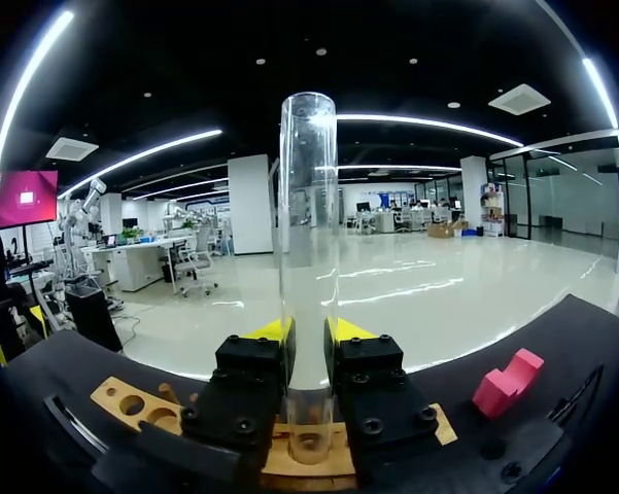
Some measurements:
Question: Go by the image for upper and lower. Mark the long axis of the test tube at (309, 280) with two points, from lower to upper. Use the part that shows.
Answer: (313, 463) and (308, 93)

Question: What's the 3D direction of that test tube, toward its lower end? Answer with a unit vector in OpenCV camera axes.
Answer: x=0.01, y=1.00, z=-0.04

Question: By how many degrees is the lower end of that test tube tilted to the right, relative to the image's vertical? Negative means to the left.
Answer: 1

